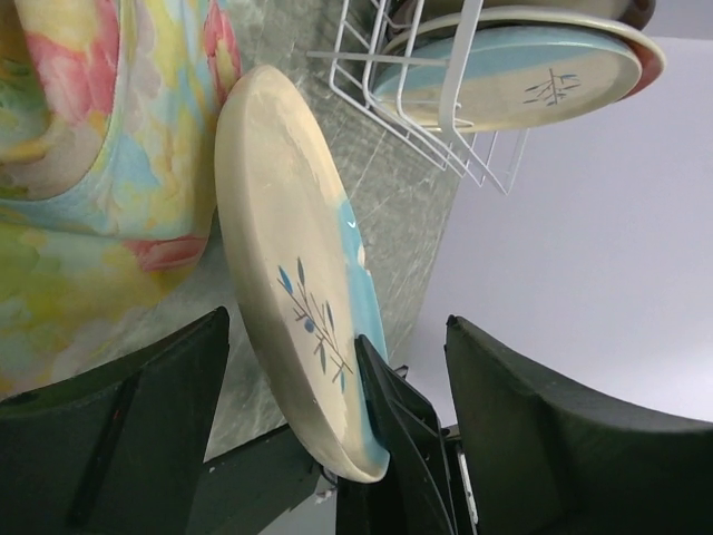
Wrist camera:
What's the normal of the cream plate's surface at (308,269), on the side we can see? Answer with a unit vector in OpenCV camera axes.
x=0.96, y=-0.24, z=-0.17
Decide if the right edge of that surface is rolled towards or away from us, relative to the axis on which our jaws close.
Away from us
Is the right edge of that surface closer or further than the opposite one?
Further
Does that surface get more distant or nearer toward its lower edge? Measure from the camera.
Nearer
